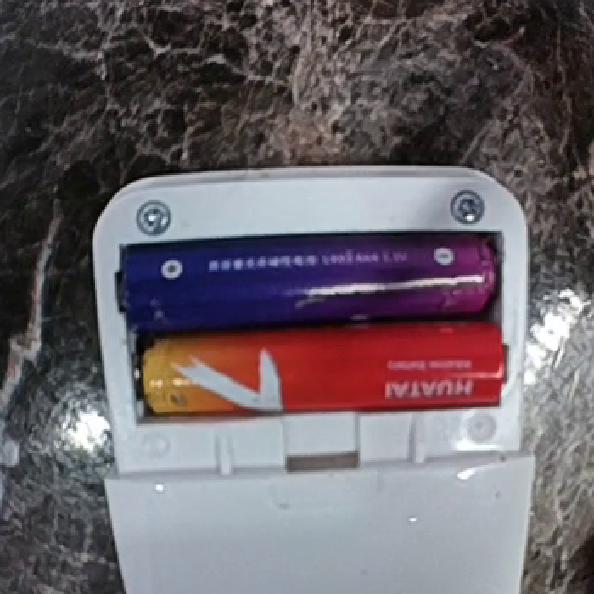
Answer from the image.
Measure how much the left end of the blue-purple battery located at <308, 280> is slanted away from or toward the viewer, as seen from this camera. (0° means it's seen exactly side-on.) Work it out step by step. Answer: Ends: left <120, 292>; right <496, 275>
Axis, right to left (right, down, forward): (-1.00, 0.05, -0.04)
Result: 4° toward the viewer.
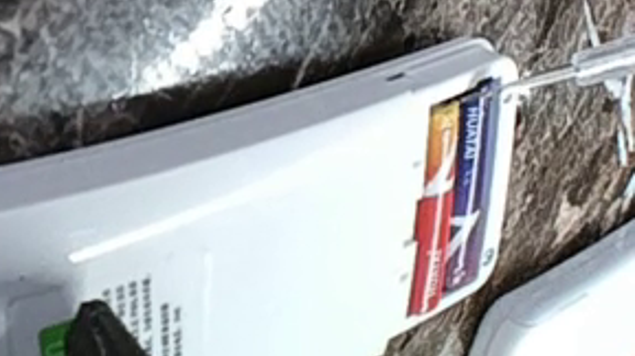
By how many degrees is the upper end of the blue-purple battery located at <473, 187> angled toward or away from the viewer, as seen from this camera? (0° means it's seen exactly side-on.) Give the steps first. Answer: Ends: upper <482, 82>; lower <457, 292>
Axis, lower to upper (right, down, forward): (0.02, -0.91, -0.40)
Result: 25° toward the viewer.
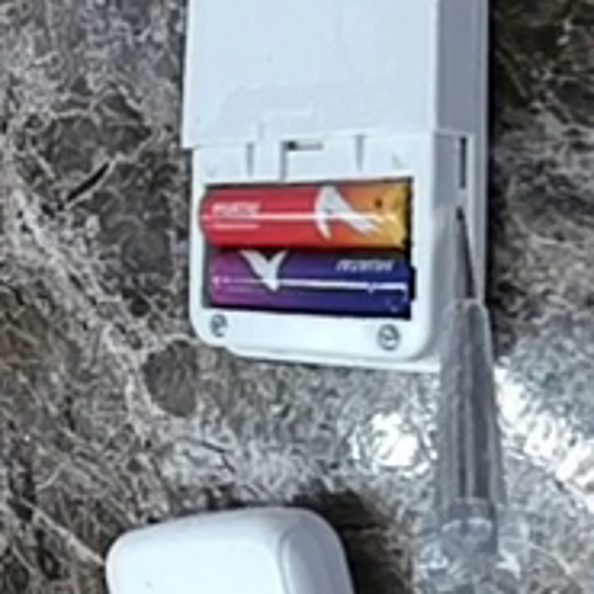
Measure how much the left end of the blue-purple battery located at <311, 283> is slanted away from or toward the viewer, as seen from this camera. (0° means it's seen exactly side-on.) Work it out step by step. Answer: Ends: left <209, 277>; right <413, 289>
Axis, right to left (right, down, forward): (-0.77, -0.05, 0.63)
Result: 39° away from the viewer.
